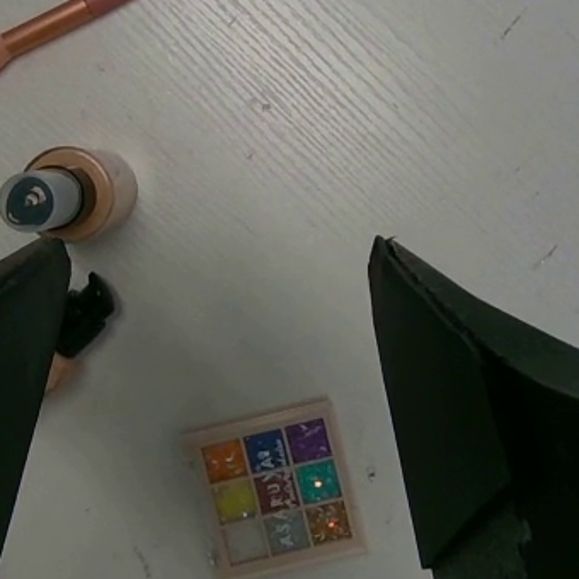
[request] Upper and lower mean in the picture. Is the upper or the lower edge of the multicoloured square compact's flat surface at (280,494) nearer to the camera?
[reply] upper
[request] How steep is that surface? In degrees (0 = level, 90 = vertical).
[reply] 2 degrees
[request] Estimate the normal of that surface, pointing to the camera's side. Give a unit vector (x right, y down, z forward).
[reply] [0.04, 0.19, -0.98]
